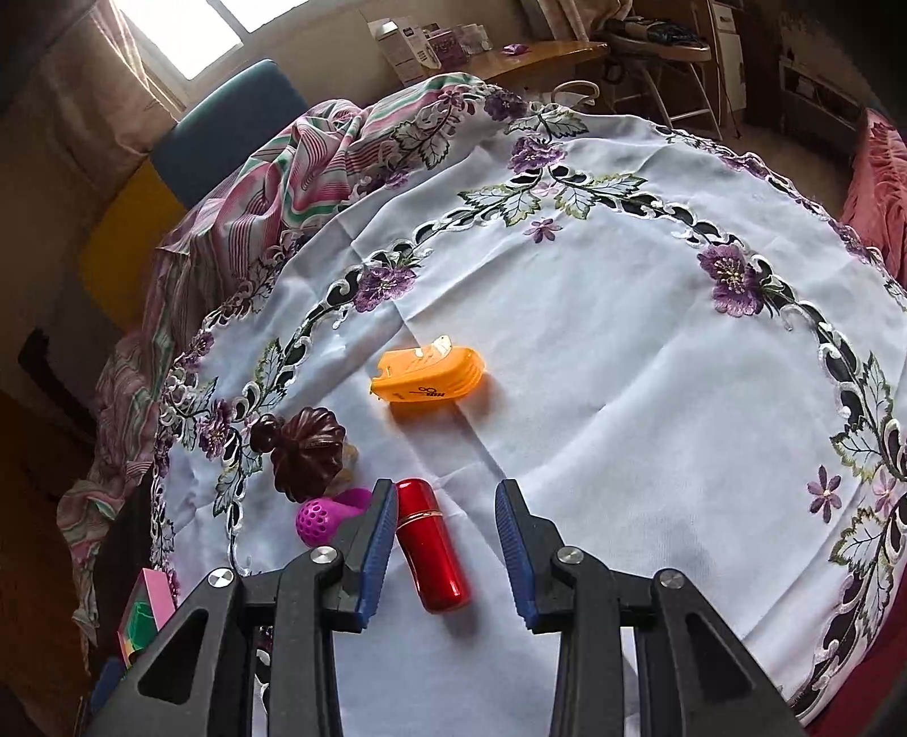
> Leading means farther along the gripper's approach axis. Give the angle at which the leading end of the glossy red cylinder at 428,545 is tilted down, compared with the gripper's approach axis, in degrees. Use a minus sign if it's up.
-40
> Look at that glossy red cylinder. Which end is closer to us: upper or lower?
The lower end
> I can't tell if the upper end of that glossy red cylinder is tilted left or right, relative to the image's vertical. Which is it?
Left
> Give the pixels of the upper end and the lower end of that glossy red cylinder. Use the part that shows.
409,478 and 449,611
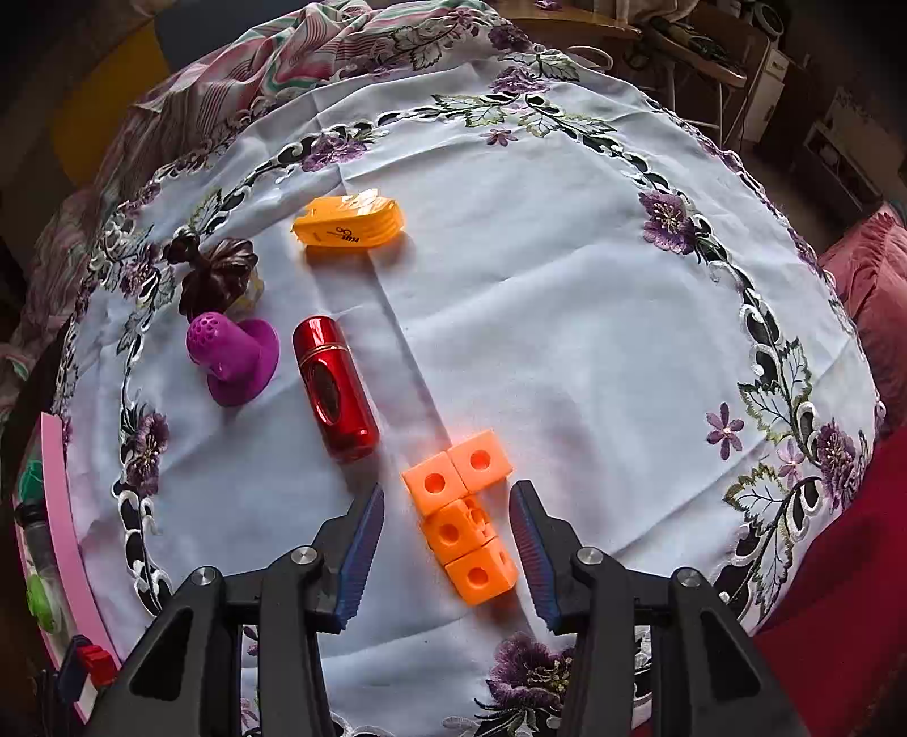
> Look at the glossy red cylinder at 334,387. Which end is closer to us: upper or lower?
The lower end
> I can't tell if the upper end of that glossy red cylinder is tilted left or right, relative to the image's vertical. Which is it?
Left
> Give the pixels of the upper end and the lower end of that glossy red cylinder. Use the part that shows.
312,315 and 359,458
